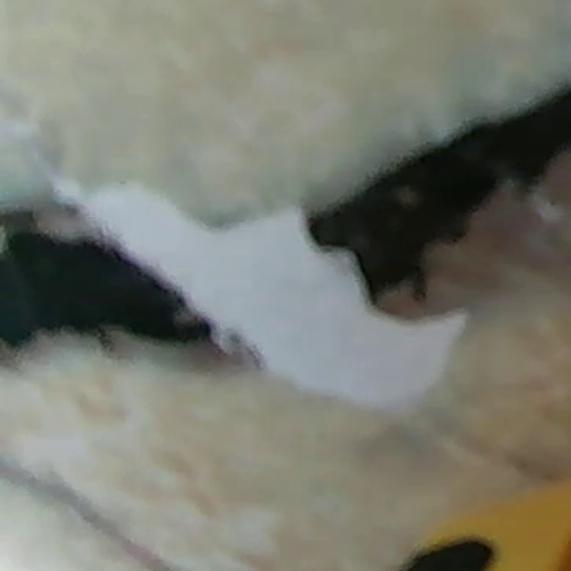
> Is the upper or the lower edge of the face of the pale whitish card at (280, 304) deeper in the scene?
the lower edge
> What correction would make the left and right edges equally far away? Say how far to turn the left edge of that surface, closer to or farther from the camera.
turn it 2 deg farther from the camera
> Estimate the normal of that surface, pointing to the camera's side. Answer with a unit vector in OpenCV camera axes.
[0.04, 0.50, -0.87]
